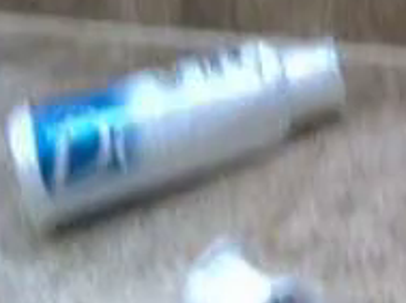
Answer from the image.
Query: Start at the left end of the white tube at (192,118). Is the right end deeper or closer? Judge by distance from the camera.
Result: deeper
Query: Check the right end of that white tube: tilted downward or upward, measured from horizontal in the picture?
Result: up
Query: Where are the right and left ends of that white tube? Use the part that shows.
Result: (338,63) and (19,182)
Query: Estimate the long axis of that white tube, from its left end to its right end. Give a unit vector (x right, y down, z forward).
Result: [0.94, -0.30, 0.15]
